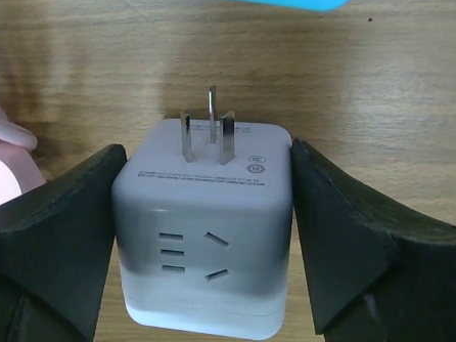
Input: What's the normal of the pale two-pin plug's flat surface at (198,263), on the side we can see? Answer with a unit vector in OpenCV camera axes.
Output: (-0.11, 0.50, -0.86)
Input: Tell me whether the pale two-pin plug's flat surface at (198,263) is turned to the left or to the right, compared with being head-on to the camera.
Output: left
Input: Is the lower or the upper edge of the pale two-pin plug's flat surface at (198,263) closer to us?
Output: upper
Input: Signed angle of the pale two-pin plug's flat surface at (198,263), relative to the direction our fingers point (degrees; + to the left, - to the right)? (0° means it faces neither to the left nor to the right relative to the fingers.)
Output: 8
